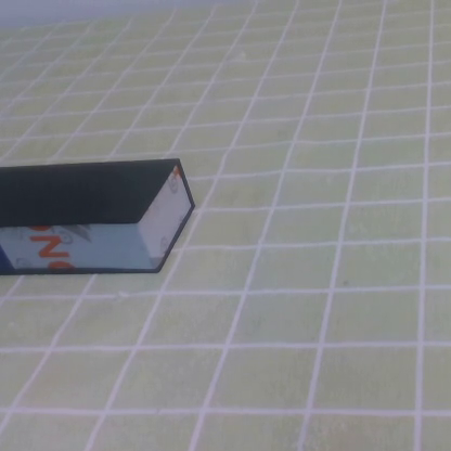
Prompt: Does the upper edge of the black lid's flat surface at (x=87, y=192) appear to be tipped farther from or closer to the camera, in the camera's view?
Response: Farther

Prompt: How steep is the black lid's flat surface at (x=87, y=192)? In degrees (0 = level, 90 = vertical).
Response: 2°

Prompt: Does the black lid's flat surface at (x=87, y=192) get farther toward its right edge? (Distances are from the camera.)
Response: No

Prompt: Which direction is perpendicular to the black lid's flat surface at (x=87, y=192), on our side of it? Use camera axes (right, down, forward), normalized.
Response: (-0.26, -0.77, -0.58)

